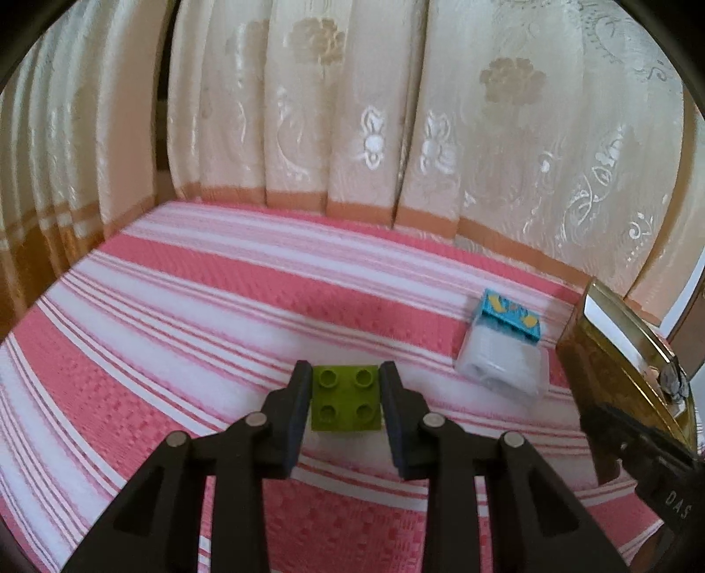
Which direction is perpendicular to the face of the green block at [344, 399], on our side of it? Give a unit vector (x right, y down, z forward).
[-0.03, -0.24, -0.97]
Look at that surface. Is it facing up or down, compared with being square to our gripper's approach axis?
Up.
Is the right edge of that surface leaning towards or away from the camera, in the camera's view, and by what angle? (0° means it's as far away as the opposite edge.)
3° towards.
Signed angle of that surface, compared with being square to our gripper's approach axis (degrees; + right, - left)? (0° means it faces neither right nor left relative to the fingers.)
-4
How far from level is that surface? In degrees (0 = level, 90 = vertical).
41°.
